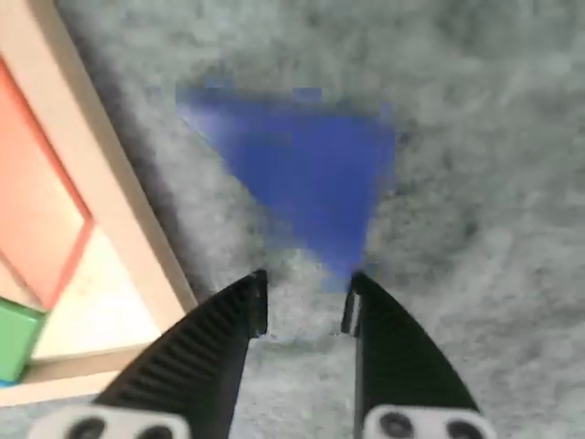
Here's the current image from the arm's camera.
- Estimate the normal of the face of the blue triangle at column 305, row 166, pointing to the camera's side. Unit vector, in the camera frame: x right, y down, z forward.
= x=-0.04, y=0.59, z=-0.81
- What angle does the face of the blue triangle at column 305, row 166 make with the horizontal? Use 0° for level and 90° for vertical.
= 0 deg
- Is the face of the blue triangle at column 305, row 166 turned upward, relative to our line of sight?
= no
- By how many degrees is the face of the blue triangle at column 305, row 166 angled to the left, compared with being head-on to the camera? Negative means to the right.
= 1
